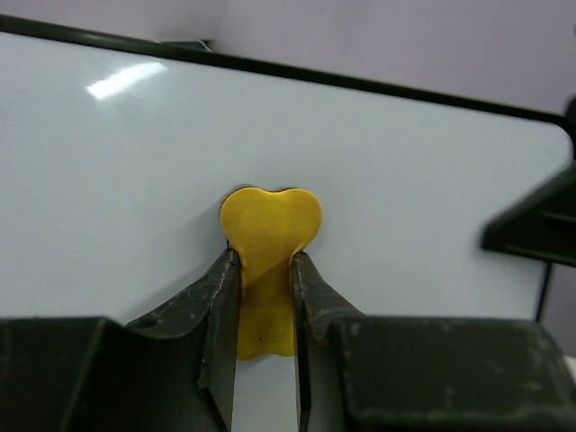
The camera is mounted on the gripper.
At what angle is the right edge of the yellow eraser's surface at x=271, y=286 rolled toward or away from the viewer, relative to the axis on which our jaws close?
away from the viewer by 10°
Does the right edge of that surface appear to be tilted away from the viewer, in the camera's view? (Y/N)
Y
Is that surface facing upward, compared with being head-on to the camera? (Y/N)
N
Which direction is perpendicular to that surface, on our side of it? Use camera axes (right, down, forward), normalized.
(0.19, 0.22, -0.96)
